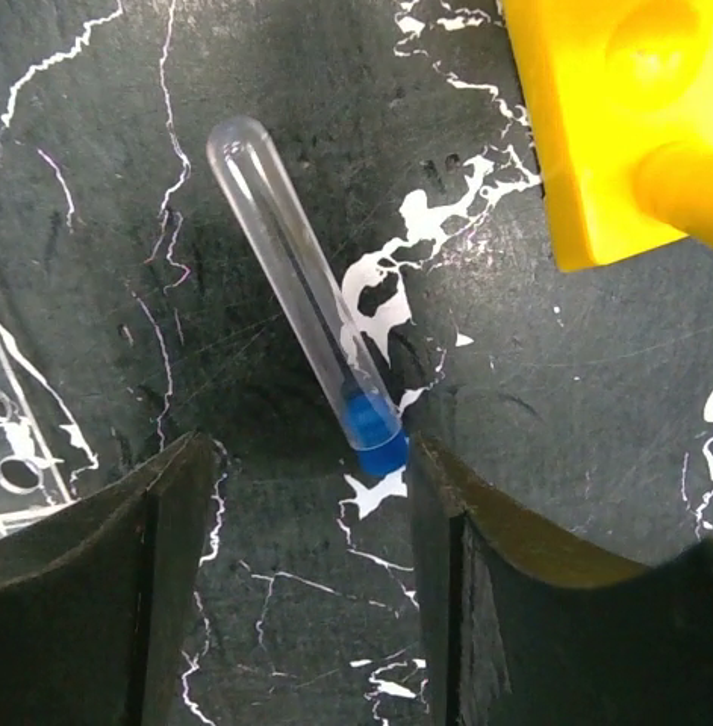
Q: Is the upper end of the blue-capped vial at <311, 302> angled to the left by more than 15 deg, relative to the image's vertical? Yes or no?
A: yes
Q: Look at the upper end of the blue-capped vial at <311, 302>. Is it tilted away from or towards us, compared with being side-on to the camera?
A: towards us
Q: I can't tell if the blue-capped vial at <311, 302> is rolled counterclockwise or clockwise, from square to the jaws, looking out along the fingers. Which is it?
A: counterclockwise
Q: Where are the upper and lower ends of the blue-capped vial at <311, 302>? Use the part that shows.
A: <222, 122> and <395, 471>
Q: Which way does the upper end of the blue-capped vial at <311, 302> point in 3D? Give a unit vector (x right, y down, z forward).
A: [-0.40, -0.83, -0.39]
